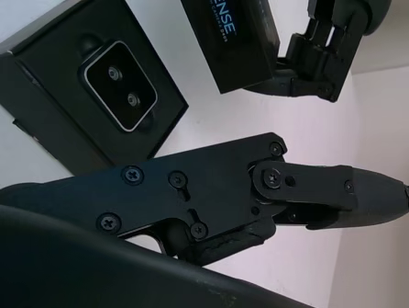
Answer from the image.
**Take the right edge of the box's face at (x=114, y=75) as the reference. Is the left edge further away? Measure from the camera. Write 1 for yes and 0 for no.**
0

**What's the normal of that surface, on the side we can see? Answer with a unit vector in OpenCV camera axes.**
(0.78, -0.10, -0.61)

